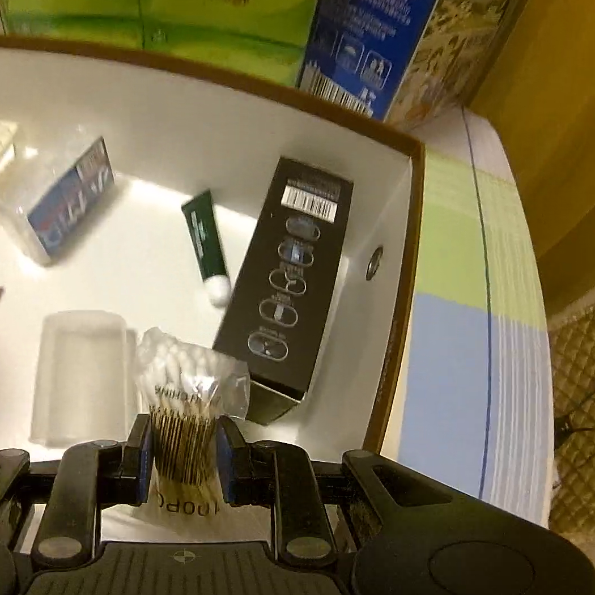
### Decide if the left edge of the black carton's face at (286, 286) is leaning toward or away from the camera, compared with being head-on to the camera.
Toward the camera.

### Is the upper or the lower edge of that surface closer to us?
The lower edge.

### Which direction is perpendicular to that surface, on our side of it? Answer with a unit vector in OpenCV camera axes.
(0.26, -0.43, -0.86)

